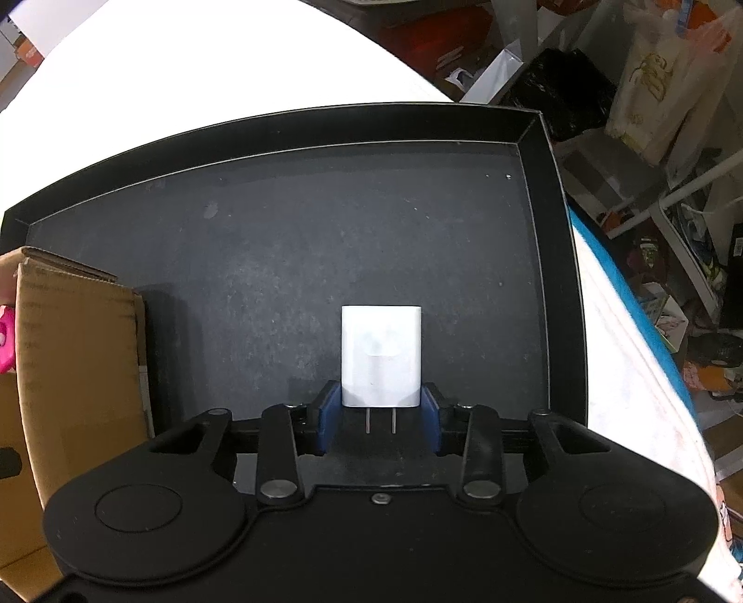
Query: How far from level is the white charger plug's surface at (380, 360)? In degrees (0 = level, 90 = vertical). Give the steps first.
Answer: Normal (right, down, forward): (-0.01, -0.10, -1.00)
Up: (-0.04, -0.14, -0.99)
Result: 3 degrees
